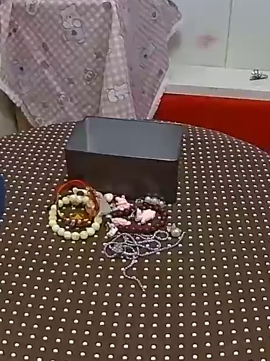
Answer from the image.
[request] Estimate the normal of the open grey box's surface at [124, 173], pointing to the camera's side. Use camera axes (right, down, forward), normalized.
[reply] (-0.21, 0.58, -0.79)
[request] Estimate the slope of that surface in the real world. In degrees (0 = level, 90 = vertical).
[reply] 90 degrees
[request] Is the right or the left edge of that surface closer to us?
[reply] the right edge
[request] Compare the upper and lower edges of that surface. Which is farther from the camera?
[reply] the lower edge
